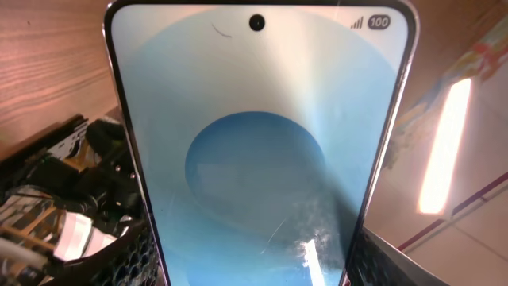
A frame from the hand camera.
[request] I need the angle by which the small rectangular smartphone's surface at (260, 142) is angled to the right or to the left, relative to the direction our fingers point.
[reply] to the left by 2°
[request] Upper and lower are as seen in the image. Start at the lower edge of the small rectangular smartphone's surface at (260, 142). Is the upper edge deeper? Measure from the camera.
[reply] no
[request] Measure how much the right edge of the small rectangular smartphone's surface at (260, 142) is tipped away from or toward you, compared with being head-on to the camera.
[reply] toward me by 1°
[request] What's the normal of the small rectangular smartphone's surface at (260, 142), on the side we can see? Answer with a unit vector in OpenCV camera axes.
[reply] x=-0.04, y=0.43, z=-0.90
